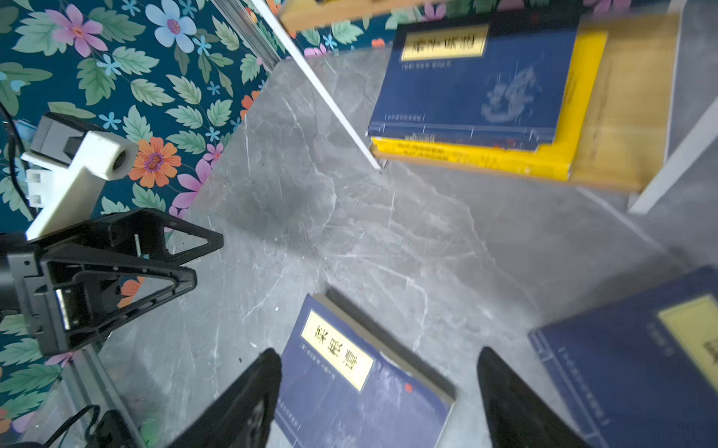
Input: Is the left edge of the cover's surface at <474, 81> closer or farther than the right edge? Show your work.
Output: Normal (right, down, forward): [-0.50, -0.20, -0.84]
Result: Farther
